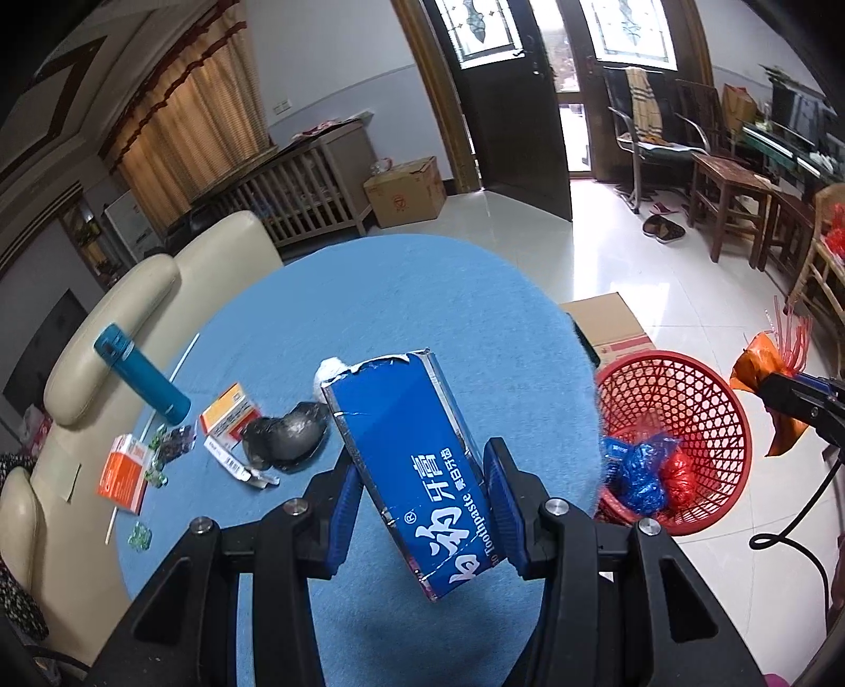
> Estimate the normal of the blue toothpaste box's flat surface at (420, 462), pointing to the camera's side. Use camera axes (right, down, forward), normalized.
x=0.29, y=-0.30, z=-0.91
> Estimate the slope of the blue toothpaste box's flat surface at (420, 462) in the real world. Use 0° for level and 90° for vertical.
43°
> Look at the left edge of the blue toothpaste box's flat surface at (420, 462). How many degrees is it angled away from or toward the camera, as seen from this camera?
16° toward the camera
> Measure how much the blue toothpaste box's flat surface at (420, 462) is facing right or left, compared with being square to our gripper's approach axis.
18° right
